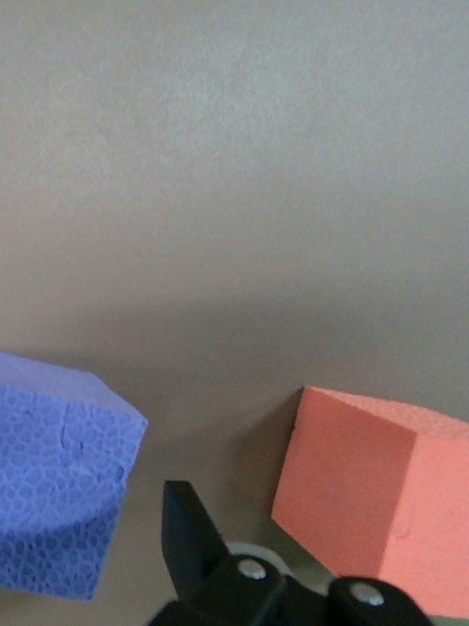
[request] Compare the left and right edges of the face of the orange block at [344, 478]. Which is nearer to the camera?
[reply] Right
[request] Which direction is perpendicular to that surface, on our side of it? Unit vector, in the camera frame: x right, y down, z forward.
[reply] (-0.85, -0.20, -0.49)
